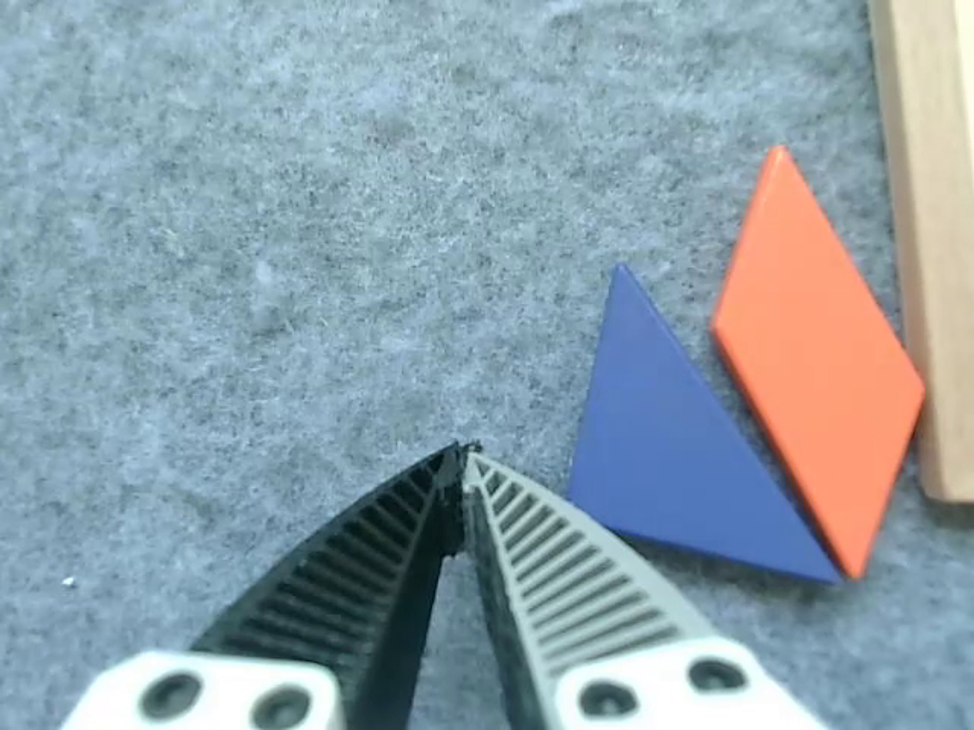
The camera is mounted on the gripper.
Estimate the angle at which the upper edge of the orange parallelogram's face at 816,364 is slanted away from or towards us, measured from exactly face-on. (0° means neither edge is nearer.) away from us by 4°
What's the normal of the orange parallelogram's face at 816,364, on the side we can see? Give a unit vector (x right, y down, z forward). x=-0.15, y=-0.06, z=-0.99
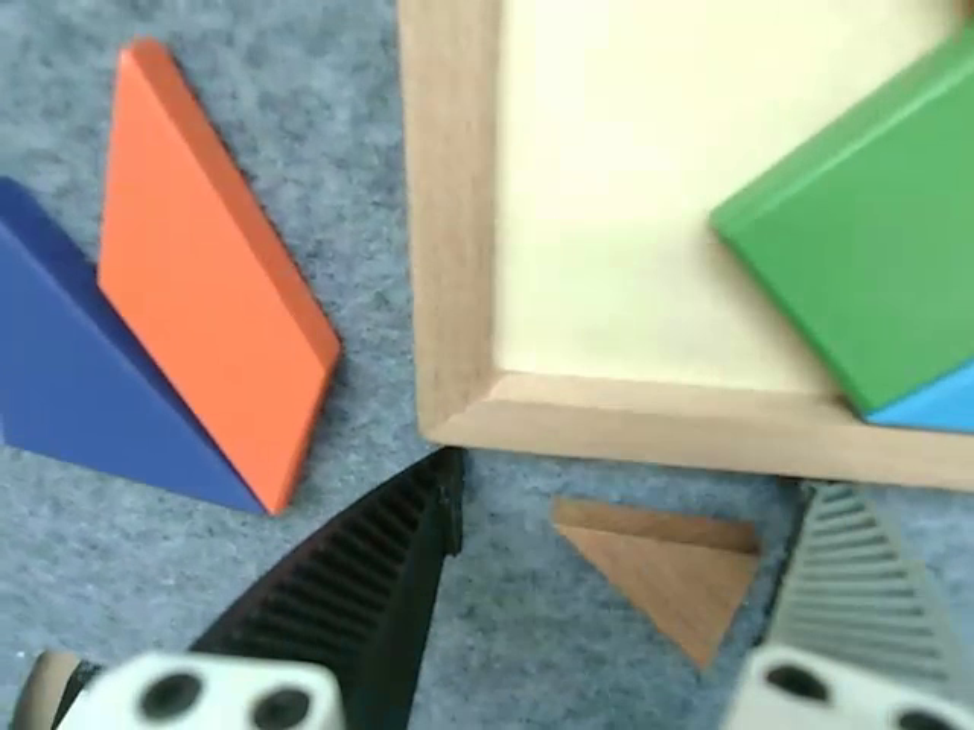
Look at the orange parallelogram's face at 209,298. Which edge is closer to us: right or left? the right edge
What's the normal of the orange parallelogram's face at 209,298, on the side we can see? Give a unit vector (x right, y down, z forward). x=-0.13, y=0.52, z=-0.85
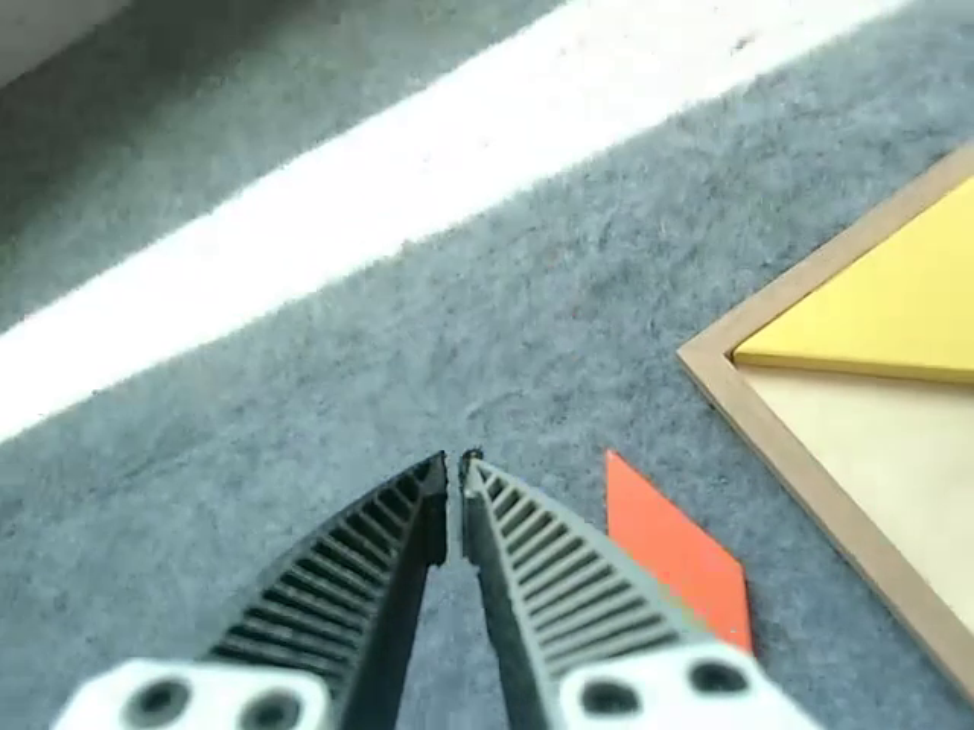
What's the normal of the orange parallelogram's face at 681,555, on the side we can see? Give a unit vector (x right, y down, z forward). x=-0.33, y=-0.36, z=-0.87
